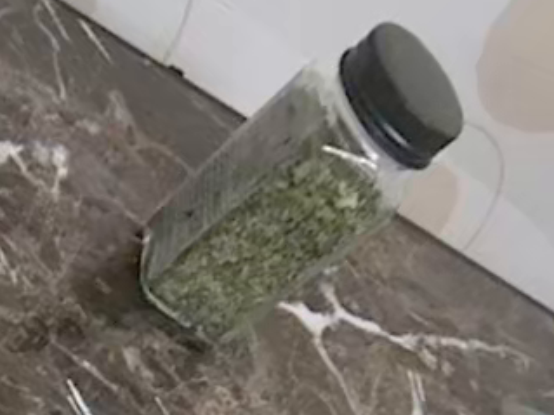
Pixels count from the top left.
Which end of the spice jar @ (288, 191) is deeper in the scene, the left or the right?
the left end
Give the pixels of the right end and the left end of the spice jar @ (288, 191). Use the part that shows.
(436, 59) and (156, 308)
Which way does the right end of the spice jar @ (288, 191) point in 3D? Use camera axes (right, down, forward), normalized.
x=0.71, y=-0.58, z=-0.41
